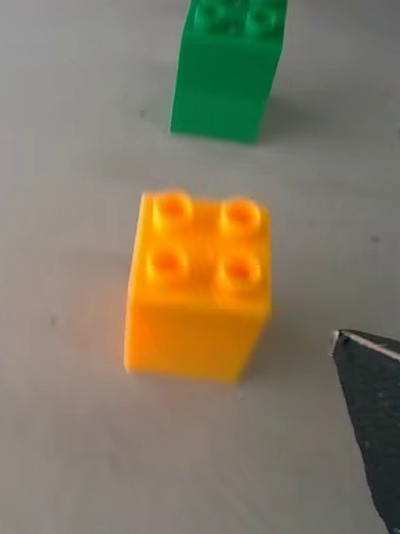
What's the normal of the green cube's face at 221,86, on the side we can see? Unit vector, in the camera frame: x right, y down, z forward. x=-0.07, y=0.69, z=-0.72
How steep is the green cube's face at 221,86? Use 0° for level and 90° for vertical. 81 degrees.
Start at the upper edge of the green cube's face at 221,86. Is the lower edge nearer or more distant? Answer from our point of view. More distant.
